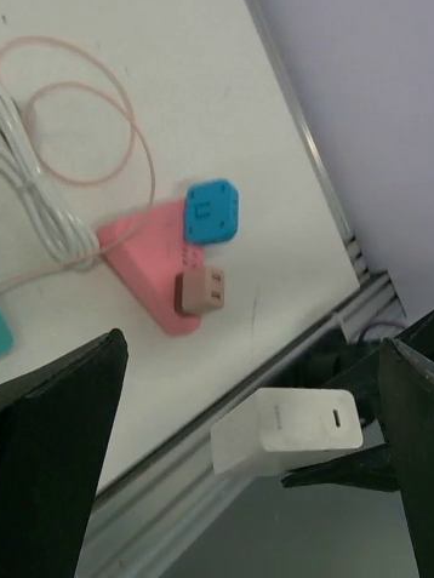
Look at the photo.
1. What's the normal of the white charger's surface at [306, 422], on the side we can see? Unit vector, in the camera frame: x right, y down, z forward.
[0.40, -0.45, -0.80]
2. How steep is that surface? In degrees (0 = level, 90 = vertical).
19°.
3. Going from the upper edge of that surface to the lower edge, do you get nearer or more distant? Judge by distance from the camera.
Nearer.
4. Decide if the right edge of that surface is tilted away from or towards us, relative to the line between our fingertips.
Away.
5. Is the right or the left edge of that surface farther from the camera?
Right.
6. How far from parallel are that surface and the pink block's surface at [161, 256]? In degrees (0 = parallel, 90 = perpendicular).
29°.
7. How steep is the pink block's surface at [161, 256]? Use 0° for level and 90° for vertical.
11°.
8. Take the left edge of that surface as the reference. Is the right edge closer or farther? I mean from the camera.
Farther.
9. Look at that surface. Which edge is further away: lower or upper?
Upper.
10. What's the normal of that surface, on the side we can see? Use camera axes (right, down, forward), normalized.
[0.76, -0.14, -0.63]
